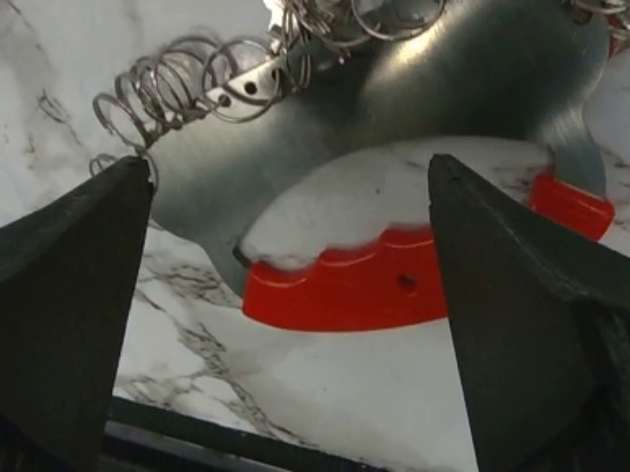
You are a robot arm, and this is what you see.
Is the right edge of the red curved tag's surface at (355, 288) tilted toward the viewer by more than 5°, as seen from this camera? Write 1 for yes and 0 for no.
1
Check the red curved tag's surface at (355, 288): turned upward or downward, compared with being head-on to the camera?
down
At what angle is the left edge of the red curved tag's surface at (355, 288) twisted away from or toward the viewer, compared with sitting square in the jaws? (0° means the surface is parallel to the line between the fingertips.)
away by 19°
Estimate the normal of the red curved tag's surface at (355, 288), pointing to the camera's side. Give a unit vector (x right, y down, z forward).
[-0.32, 0.49, -0.81]
